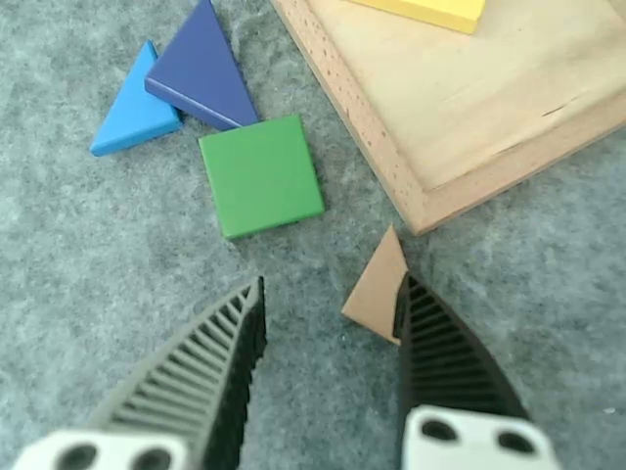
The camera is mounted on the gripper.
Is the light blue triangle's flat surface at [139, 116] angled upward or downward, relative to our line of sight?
upward
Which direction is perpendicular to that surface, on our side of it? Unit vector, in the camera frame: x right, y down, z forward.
x=0.01, y=-0.24, z=-0.97
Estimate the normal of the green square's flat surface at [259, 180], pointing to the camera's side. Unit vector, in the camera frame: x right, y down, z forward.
x=0.04, y=-0.08, z=-1.00
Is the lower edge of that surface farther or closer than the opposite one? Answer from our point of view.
closer
